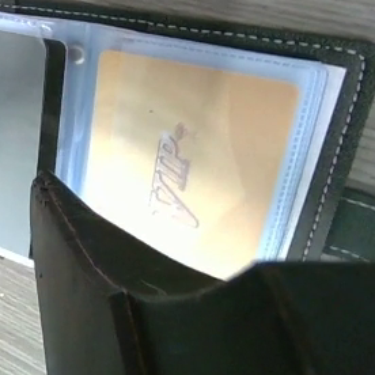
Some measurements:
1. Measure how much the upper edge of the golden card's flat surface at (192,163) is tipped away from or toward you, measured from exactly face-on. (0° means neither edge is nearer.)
24° toward
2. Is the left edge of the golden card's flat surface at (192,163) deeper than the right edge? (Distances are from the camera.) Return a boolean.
true
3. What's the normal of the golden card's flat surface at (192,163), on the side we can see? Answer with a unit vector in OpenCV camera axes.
x=-0.19, y=0.44, z=-0.88
